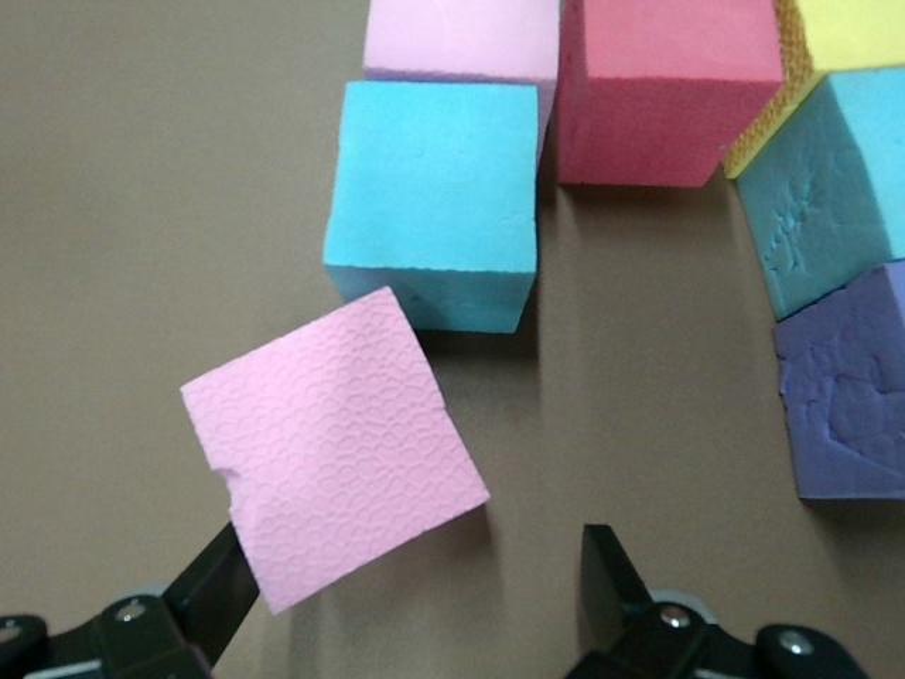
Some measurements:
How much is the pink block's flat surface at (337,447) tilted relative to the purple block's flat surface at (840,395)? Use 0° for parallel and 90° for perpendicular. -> 89 deg.
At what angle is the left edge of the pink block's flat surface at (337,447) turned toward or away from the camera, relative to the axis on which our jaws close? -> 0 deg.
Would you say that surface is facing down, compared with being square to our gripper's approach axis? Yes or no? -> No.
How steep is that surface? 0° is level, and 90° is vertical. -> 0 deg.
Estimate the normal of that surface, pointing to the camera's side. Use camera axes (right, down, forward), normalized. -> [-0.02, -0.26, -0.96]
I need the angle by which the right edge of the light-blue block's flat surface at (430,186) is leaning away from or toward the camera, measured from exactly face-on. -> Toward by 4 deg.
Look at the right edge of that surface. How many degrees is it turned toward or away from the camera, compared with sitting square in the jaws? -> 0 deg.
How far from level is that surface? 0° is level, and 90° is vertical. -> 0 deg.
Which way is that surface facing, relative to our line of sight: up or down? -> Up.
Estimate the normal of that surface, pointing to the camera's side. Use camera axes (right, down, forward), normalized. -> [-0.02, -0.27, -0.96]
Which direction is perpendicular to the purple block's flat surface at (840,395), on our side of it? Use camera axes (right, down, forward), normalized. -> [-1.00, 0.02, -0.01]
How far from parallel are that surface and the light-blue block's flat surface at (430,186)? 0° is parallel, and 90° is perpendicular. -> 89 deg.
